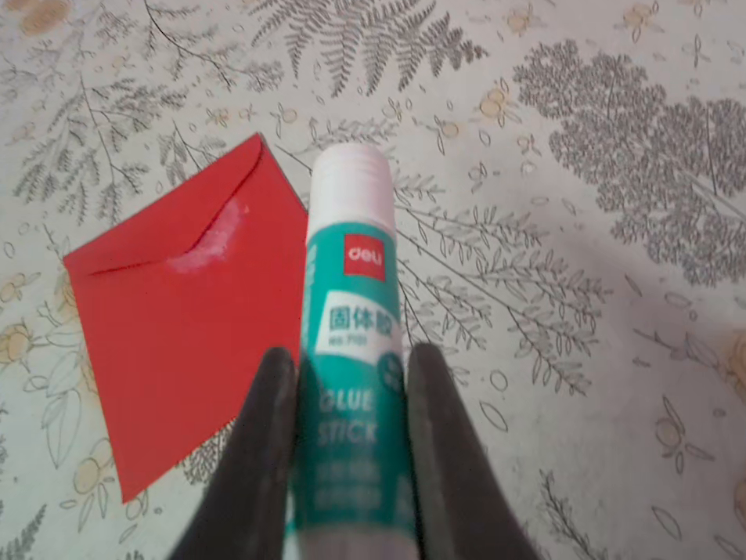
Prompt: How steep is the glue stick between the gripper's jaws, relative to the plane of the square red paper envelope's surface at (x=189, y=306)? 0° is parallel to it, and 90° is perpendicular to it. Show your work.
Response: Ends: upper (x=353, y=143); lower (x=351, y=559)
Axis, lower to upper (right, down, forward): [-0.02, -0.79, 0.61]
Other normal: [-0.13, -0.35, -0.93]
Result: 17 deg

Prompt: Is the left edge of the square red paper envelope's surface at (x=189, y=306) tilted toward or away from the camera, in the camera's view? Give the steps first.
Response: Normal (right, down, forward): [-0.13, -0.35, -0.93]
Result: away

